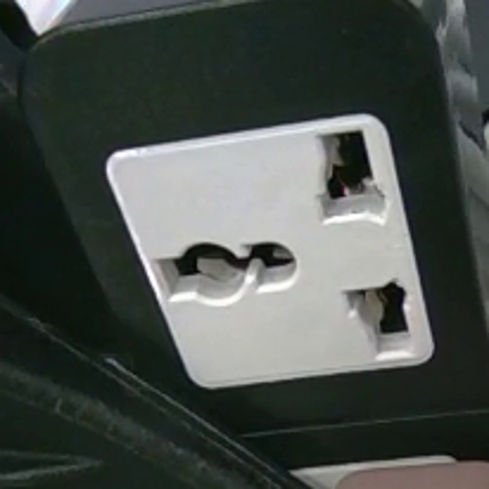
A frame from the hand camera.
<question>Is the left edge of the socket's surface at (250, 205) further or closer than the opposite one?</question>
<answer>further</answer>
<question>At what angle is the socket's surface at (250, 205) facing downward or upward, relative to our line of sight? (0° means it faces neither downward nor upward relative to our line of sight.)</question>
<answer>downward by 24°</answer>
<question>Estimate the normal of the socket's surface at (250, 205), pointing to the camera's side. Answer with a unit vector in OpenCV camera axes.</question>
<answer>[-0.23, 0.43, -0.87]</answer>
